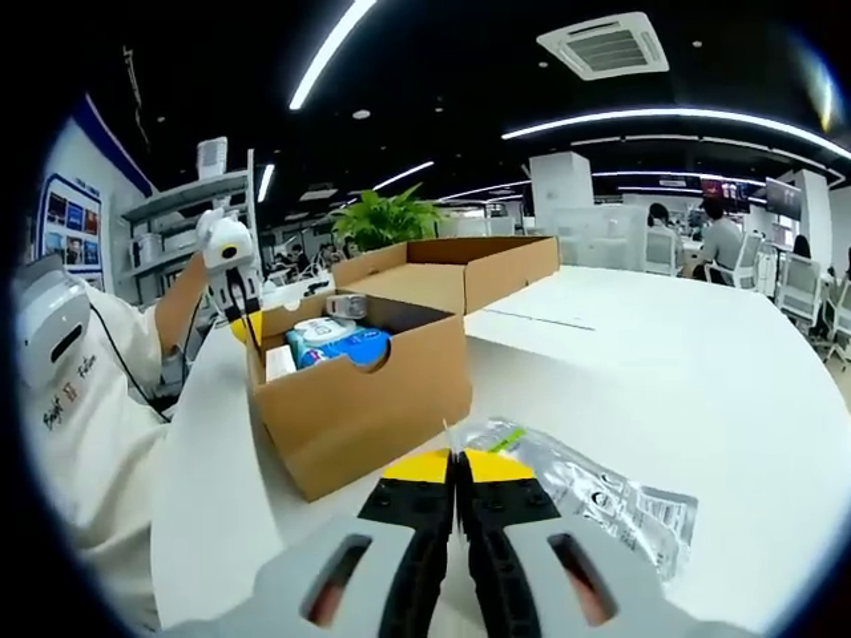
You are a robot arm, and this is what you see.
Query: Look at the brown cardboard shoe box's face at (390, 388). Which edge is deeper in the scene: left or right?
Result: the right edge
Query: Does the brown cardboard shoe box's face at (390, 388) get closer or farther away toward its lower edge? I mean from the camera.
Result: farther away
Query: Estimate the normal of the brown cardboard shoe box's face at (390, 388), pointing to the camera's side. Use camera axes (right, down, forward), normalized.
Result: [0.59, 0.18, -0.79]
